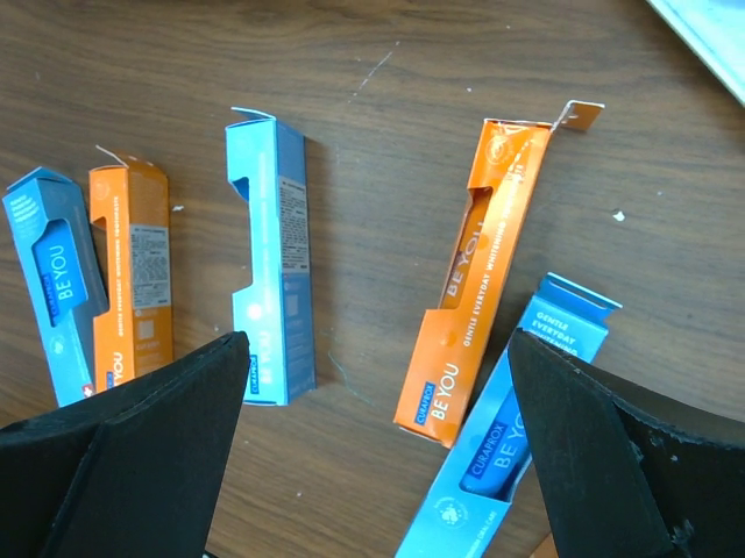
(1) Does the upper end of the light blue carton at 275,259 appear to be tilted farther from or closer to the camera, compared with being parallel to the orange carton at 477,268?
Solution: Farther.
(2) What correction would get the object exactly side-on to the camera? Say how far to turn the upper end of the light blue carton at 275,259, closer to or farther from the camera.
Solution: Turn it closer to the camera by 3 degrees.
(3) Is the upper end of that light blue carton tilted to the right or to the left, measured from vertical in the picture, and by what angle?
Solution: Left by 2 degrees.
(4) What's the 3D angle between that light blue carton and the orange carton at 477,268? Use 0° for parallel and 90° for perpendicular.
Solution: 19 degrees.
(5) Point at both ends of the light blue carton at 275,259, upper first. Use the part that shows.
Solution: 270,108 and 281,405
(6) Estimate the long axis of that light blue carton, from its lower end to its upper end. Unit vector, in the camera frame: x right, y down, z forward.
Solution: [-0.03, -1.00, 0.00]
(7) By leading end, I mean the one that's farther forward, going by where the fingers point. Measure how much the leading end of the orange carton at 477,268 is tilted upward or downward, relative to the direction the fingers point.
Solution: Up by 47 degrees.
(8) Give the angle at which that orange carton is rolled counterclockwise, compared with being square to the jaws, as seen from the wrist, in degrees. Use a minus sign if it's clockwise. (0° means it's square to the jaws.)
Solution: -21
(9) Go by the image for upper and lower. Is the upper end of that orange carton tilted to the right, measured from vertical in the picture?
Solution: Yes.
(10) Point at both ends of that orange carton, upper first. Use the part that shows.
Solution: 532,87 and 425,438
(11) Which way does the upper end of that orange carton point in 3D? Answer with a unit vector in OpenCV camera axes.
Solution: [0.27, -0.96, -0.12]
